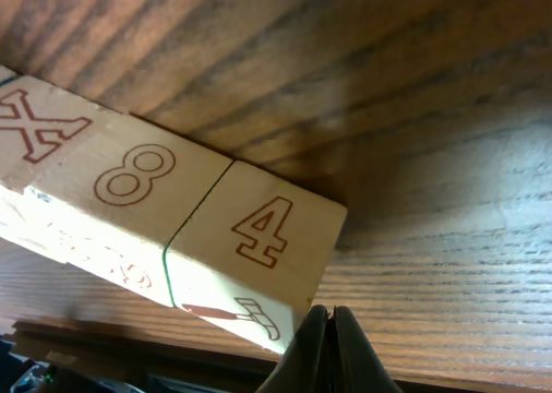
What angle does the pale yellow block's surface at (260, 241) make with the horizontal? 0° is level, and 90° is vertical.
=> 84 deg.
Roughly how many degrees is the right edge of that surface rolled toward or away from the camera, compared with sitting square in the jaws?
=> 13 deg away from the camera.
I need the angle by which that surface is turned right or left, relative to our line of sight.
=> 3 deg right.
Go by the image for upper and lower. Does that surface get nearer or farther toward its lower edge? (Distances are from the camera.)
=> Nearer.
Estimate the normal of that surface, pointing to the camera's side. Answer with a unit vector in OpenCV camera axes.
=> x=0.10, y=-0.54, z=-0.83
